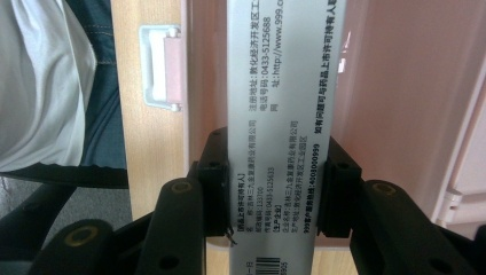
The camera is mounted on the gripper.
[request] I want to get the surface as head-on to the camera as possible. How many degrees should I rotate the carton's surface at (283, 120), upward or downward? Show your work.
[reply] Normal (right, down, forward): [0.02, 0.29, -0.96]
Result: Turn it up by 14°.
